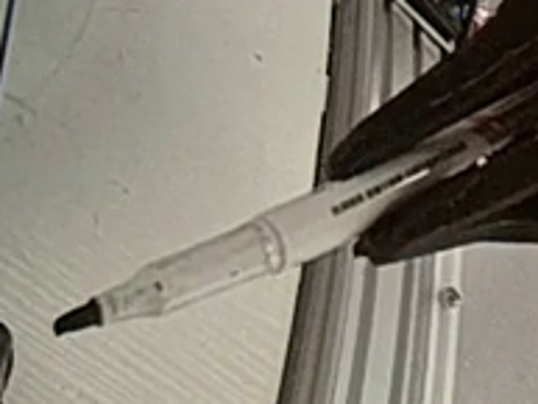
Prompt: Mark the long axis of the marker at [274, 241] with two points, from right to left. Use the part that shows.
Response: [488, 135] and [53, 328]

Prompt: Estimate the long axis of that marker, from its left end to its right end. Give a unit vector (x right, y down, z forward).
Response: (0.83, -0.34, 0.44)

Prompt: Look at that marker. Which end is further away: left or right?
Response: Right.

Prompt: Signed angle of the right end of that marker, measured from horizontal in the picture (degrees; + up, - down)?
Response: 24

